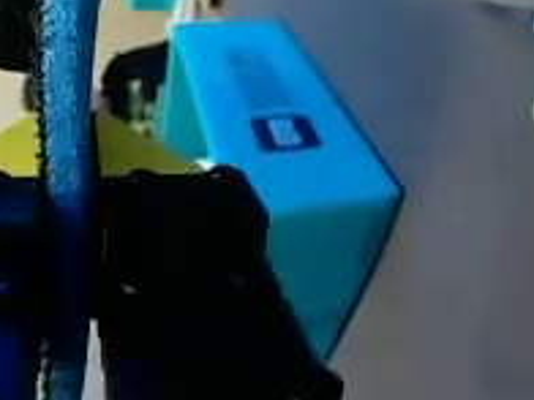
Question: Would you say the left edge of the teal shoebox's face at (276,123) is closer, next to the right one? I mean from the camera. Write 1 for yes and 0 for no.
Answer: 1

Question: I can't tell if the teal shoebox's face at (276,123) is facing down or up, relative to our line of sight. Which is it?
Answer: up

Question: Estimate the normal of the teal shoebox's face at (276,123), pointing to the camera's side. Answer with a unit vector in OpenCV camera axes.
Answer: (0.16, -0.76, -0.63)

